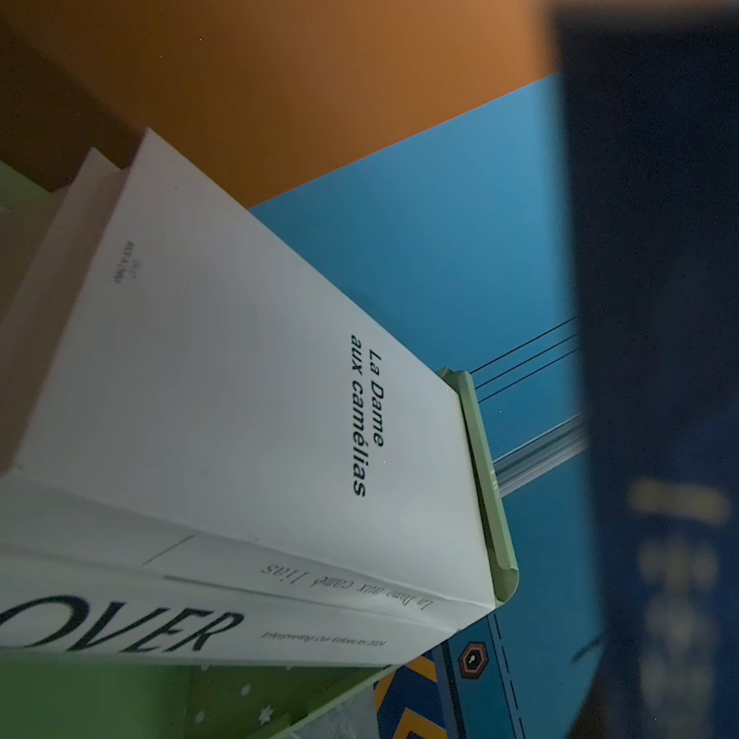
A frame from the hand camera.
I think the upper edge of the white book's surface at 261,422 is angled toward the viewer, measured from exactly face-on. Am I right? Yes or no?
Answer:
No
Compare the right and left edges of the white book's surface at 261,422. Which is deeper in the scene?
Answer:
The right edge
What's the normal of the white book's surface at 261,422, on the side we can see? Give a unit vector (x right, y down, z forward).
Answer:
x=0.80, y=-0.42, z=-0.42
